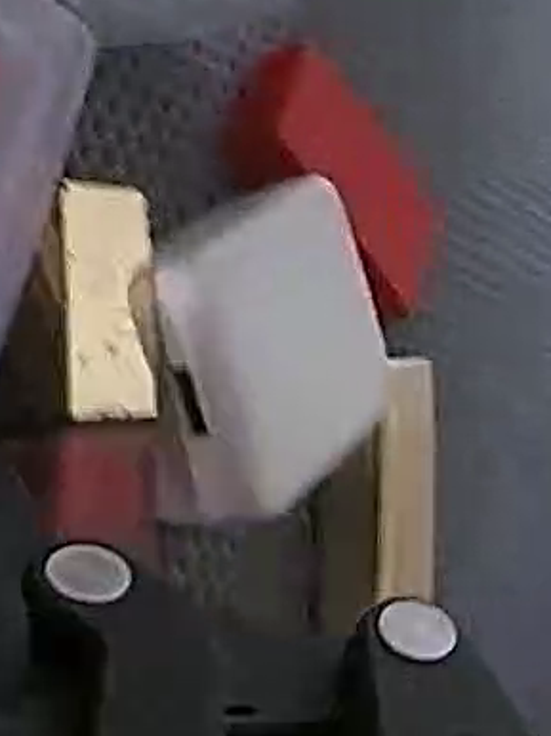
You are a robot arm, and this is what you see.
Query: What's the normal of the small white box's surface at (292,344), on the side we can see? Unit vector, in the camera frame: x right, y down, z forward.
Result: [0.76, -0.07, -0.65]
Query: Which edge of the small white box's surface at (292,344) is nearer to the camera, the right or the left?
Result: left
